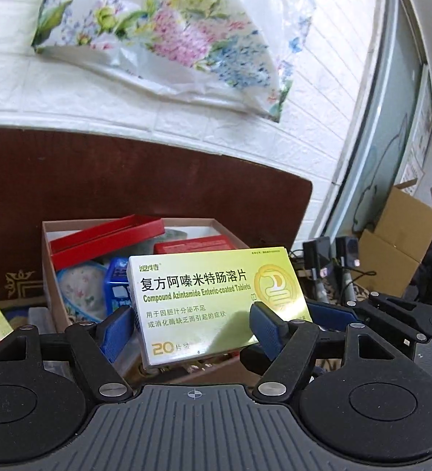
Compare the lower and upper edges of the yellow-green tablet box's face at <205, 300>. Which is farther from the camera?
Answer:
upper
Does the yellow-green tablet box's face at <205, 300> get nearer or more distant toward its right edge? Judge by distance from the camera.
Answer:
more distant
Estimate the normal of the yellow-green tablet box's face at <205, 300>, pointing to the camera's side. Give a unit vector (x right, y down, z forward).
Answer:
[0.39, -0.52, -0.76]
